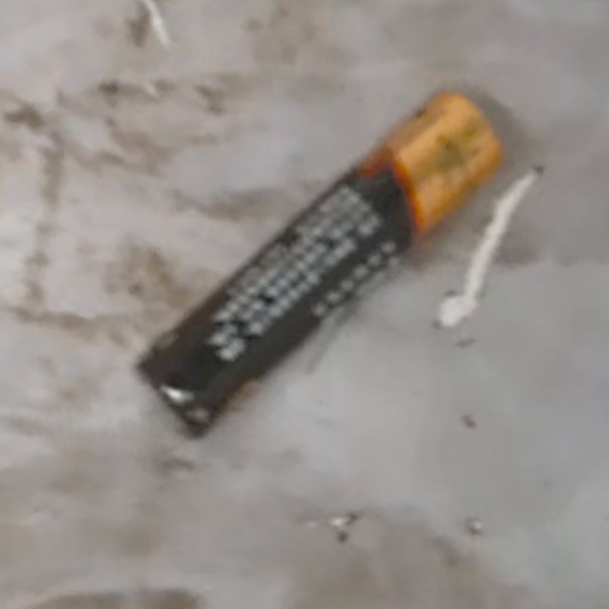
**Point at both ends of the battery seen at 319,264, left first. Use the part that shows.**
163,402 and 486,117

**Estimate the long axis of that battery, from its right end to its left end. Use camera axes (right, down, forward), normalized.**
[-0.74, 0.62, -0.26]

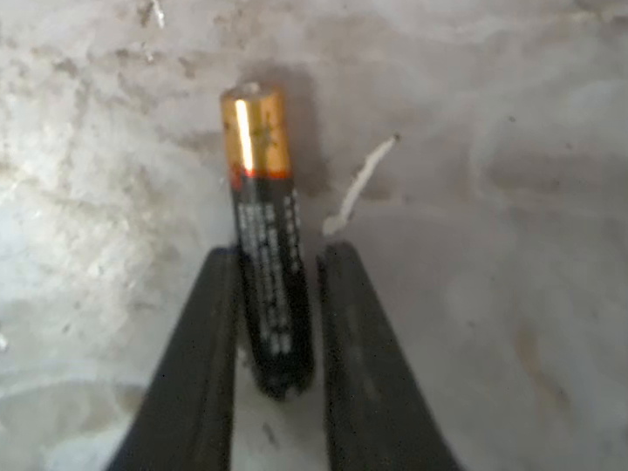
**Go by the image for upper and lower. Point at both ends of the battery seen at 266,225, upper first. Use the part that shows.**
249,81 and 287,397

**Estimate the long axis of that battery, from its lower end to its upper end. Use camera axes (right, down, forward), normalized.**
[-0.12, -0.91, -0.39]

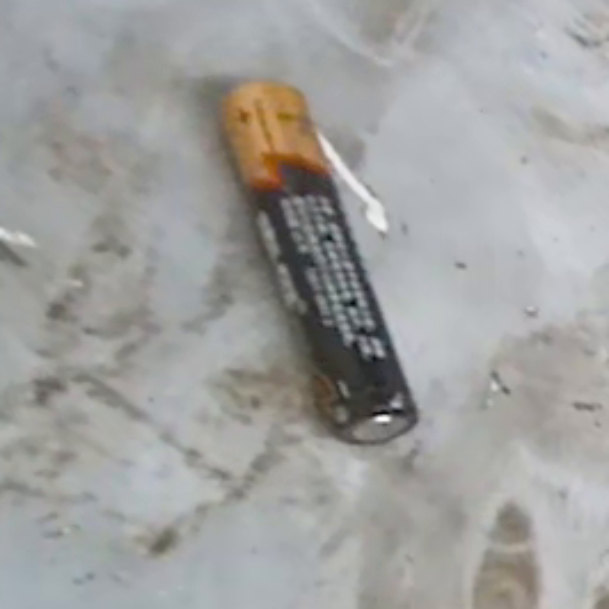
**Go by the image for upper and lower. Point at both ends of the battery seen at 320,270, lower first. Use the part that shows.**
384,442 and 250,83

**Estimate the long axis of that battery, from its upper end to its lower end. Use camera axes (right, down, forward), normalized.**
[0.26, 0.87, -0.41]

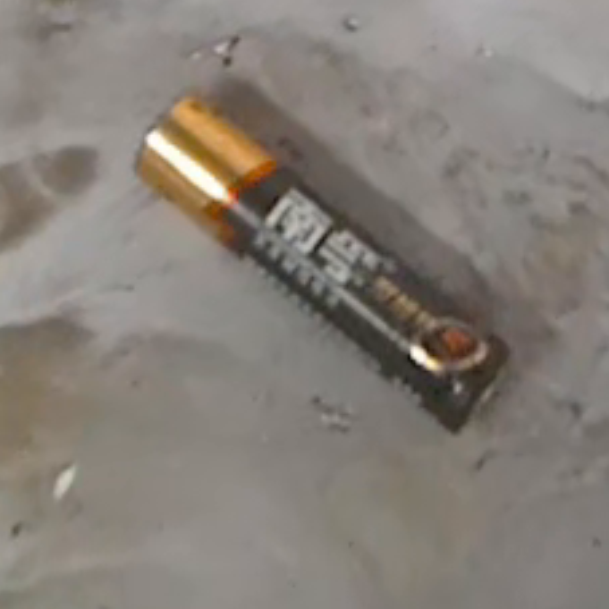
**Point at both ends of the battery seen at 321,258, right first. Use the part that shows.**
487,393 and 155,122

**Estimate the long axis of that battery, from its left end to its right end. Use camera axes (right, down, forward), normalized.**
[0.79, 0.61, -0.12]

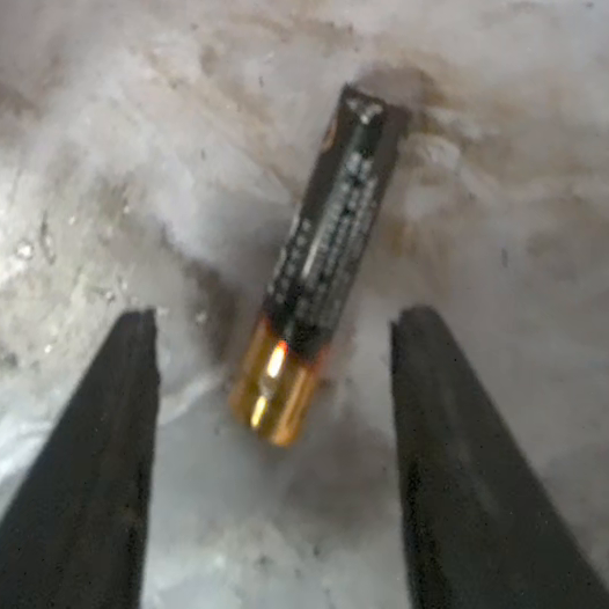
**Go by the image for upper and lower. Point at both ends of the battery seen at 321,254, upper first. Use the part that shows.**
376,95 and 257,436

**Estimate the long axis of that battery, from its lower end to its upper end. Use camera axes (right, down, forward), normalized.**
[0.36, -0.87, -0.34]

